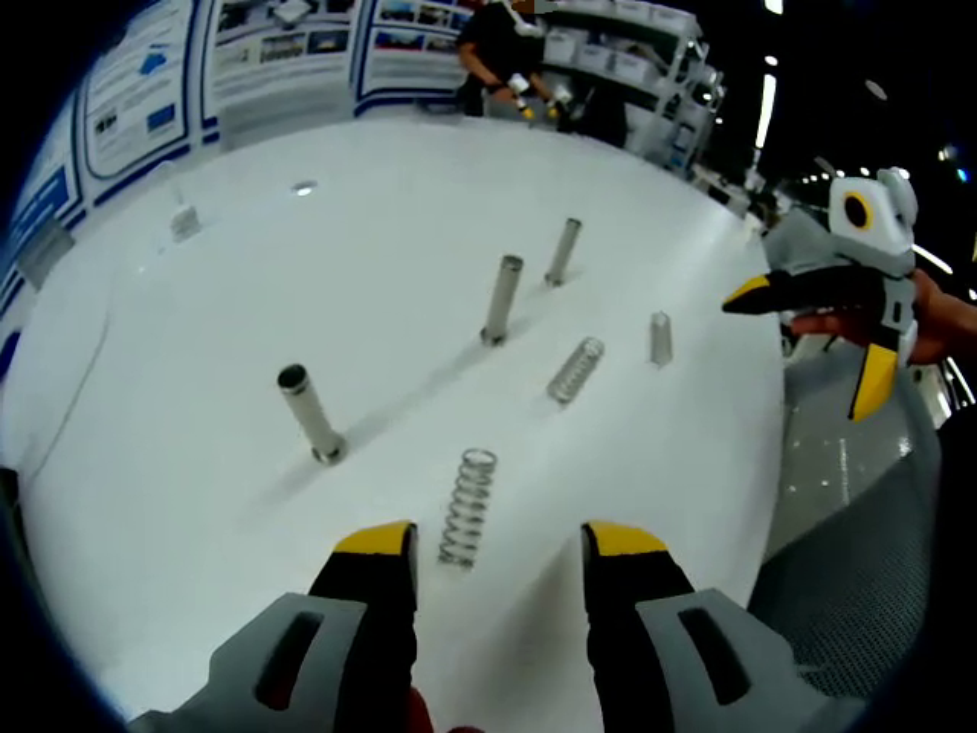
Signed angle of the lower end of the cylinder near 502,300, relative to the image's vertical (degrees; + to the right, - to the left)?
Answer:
-14
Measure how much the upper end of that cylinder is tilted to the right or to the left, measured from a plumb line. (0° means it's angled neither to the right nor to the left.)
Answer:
left by 1 degree
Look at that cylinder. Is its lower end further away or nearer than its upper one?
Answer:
further away
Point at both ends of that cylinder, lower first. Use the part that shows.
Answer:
491,345 and 513,255
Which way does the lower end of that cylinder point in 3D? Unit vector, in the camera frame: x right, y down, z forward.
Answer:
x=-0.16, y=0.64, z=0.75
